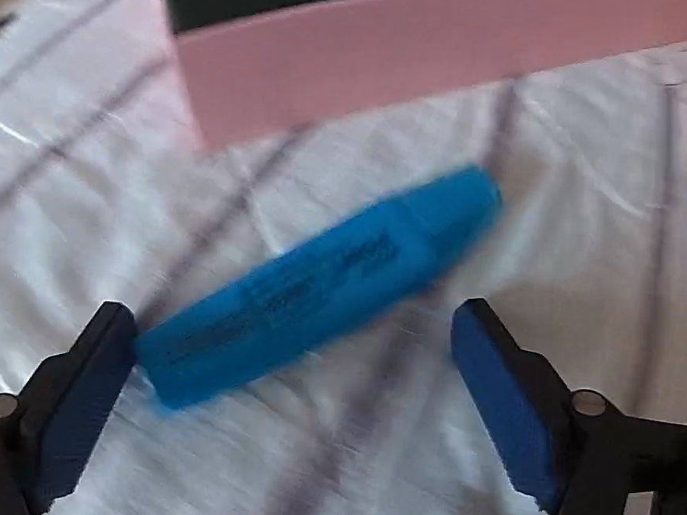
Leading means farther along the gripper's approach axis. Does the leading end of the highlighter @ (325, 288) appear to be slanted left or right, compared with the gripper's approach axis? Right
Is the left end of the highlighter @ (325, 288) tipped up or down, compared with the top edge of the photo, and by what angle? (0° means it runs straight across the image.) 30 degrees down
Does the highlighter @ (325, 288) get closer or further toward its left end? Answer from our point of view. Closer
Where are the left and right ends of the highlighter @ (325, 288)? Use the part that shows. (149, 381) and (495, 183)
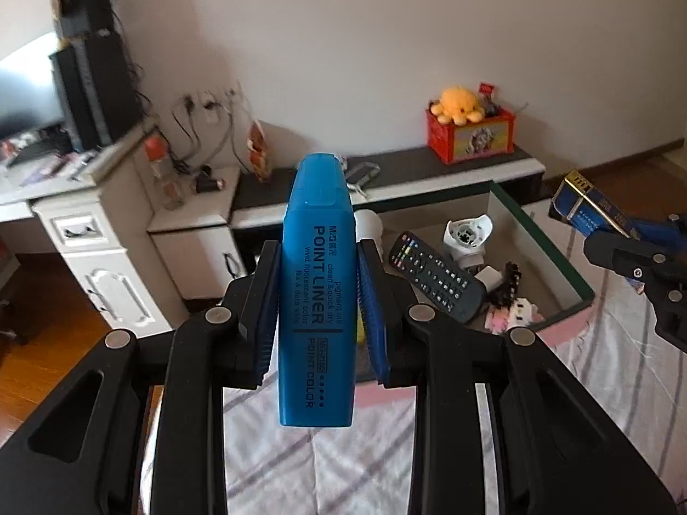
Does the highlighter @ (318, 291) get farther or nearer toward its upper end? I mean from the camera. Farther
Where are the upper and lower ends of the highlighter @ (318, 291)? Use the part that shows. (319, 153) and (316, 427)
